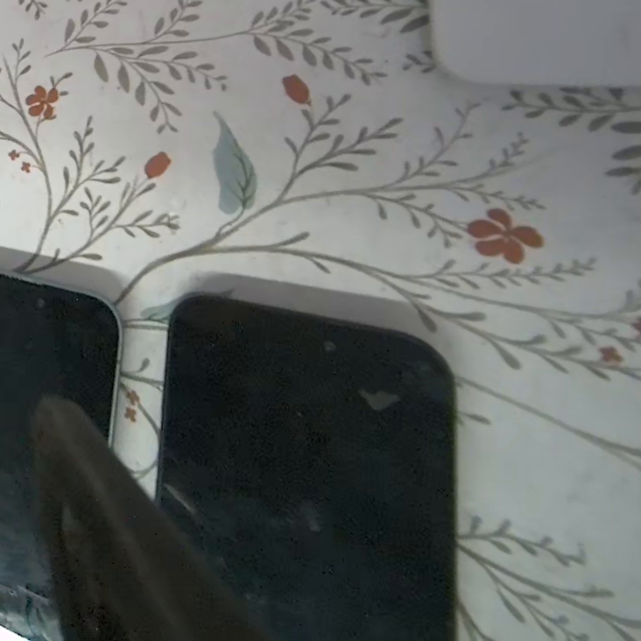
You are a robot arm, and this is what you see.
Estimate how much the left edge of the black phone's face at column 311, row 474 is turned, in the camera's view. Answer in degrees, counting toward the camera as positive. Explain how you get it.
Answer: Normal (right, down, forward): (0.13, 0.05, -0.99)
Result: 5
